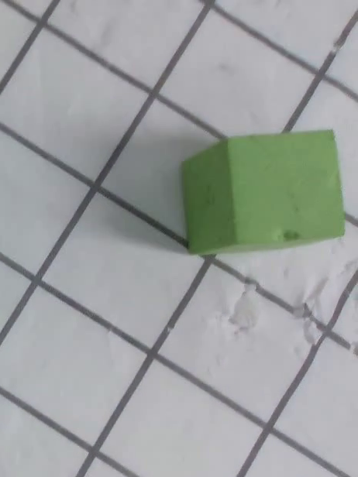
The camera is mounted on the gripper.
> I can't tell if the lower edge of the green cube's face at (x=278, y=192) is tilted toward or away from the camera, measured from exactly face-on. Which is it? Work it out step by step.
Normal (right, down, forward): (0.37, -0.13, -0.92)
Result: Toward
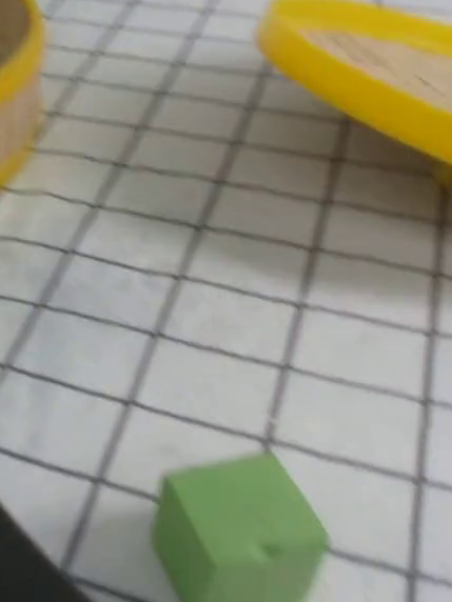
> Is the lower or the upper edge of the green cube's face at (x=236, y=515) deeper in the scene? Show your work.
Normal (right, down, forward): (0.13, -0.76, -0.64)
Result: Upper
